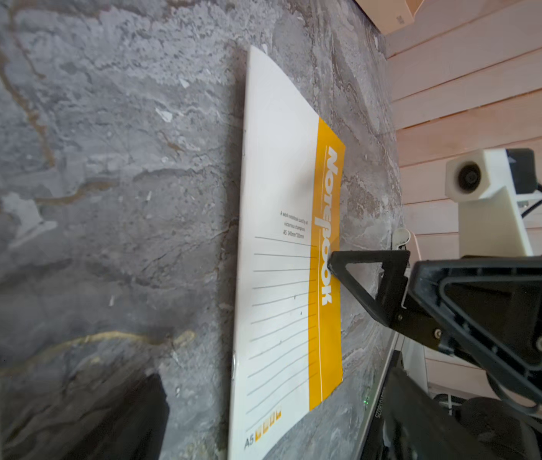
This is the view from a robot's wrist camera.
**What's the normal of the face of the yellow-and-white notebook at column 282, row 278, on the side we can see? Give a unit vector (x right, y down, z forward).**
x=0.80, y=-0.01, z=-0.60

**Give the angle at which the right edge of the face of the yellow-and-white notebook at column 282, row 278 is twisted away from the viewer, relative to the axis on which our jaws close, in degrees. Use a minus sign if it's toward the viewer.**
54

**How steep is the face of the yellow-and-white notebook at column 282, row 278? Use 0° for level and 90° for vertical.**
3°

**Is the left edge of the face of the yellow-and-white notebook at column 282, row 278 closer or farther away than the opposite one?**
closer

